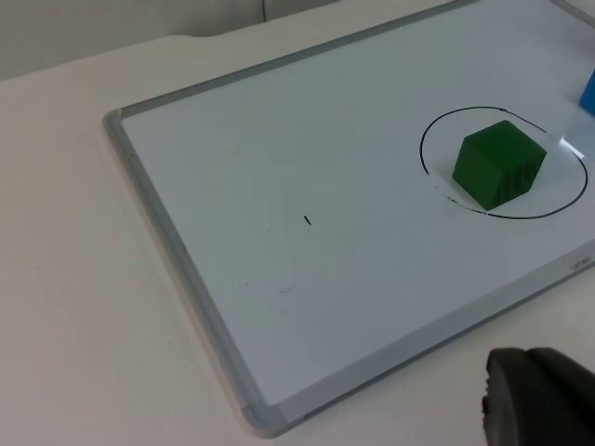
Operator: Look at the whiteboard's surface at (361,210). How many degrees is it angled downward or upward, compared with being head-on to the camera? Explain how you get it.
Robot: Normal (right, down, forward): [-0.03, -0.66, -0.75]
Result: Up by 43°.
